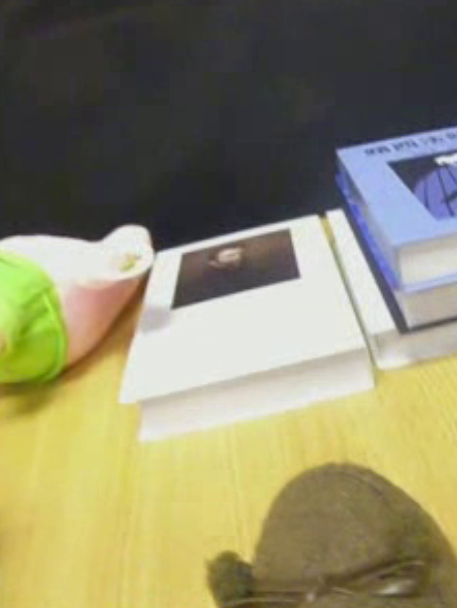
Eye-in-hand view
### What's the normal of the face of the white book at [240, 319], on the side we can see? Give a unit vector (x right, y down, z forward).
x=-0.29, y=-0.85, z=-0.45

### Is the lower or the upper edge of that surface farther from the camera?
the upper edge

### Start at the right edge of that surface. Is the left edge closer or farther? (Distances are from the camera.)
farther

